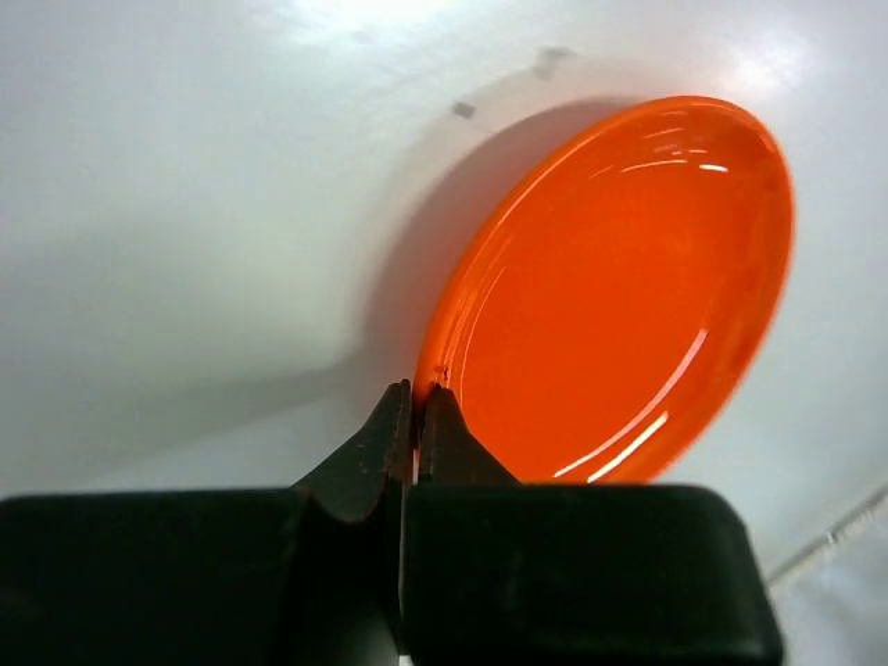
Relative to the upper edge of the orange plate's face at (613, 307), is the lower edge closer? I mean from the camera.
no
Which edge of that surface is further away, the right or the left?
the right edge
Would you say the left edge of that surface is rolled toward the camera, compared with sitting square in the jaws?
yes
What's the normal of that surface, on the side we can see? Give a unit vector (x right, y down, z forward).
[0.37, 0.39, -0.84]
